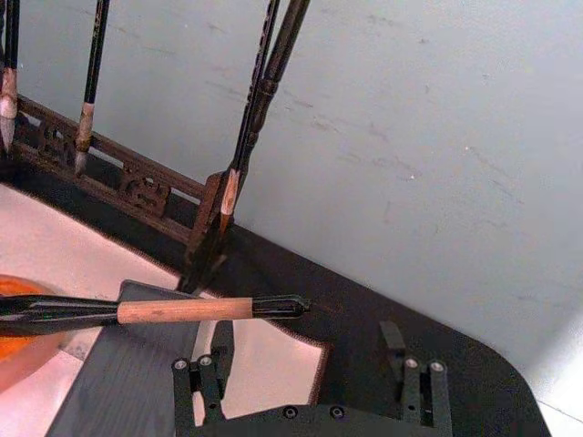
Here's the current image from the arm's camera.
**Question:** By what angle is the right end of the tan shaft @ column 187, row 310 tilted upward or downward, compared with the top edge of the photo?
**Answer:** 3° up.

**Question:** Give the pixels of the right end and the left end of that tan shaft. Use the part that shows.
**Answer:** column 252, row 307 and column 117, row 313

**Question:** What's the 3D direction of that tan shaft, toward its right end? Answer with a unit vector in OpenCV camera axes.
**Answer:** [1.00, -0.06, -0.04]

